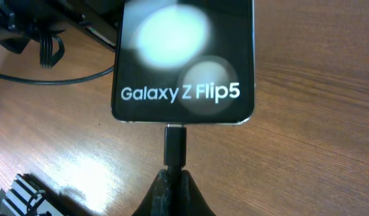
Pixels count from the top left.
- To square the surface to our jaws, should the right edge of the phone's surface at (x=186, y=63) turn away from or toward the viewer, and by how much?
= turn it 13° away from the viewer
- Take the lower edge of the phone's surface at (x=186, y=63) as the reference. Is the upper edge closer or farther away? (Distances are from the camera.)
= farther away
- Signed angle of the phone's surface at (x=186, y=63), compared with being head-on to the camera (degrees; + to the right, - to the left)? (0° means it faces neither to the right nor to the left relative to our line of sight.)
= -12
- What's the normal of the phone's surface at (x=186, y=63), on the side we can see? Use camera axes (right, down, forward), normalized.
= [-0.20, -0.17, -0.97]
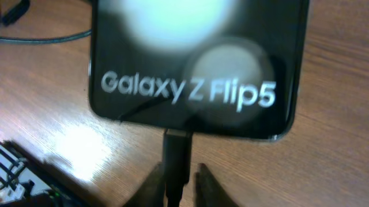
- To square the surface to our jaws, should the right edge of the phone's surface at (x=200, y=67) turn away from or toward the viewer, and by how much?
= turn it 10° away from the viewer
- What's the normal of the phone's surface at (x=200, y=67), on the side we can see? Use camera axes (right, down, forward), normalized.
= [-0.17, 0.03, -0.98]
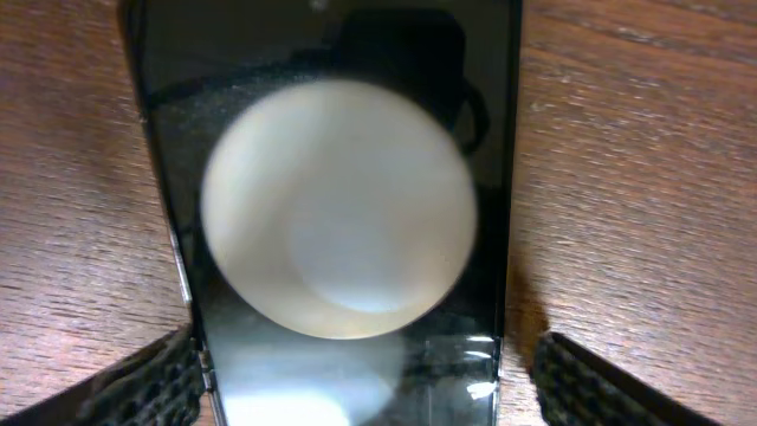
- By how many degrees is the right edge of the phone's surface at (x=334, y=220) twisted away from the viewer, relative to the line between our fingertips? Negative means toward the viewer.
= 1
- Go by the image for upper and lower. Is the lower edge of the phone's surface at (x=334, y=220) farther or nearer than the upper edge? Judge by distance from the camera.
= farther
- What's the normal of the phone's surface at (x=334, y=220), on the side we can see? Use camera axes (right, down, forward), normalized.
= [0.01, 0.30, -0.95]
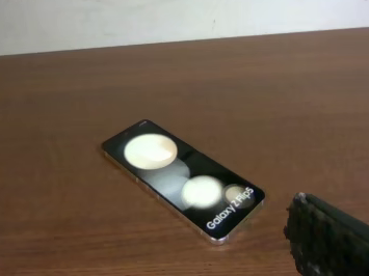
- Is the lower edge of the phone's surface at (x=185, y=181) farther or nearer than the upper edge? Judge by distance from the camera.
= nearer
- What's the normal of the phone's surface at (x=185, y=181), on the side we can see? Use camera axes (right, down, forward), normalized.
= [-0.01, -0.77, -0.64]
